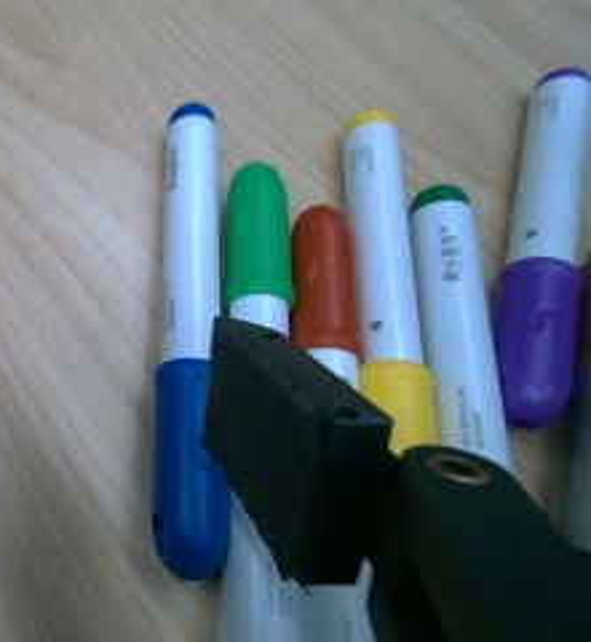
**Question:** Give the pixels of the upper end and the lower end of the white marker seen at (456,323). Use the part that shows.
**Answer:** (435,186) and (477,466)

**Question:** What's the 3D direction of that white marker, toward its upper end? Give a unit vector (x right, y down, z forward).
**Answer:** (0.00, -0.86, 0.51)

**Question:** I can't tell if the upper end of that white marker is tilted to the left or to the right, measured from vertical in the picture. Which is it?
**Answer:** Left

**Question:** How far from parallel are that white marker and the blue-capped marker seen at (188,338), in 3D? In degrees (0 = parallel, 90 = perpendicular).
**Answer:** 4°

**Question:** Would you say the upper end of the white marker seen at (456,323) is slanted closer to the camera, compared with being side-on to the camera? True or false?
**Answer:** False

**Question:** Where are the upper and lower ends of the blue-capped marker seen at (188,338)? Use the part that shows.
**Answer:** (192,104) and (181,577)

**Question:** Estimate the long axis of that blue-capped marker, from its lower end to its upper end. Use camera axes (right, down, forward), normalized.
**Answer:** (-0.06, -0.88, 0.48)

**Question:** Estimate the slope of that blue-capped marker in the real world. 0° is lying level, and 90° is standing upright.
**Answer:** 0°

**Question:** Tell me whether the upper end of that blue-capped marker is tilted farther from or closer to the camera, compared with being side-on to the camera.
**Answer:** Farther

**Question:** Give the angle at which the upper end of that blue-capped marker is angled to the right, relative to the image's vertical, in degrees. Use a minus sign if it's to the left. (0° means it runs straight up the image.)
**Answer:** 1

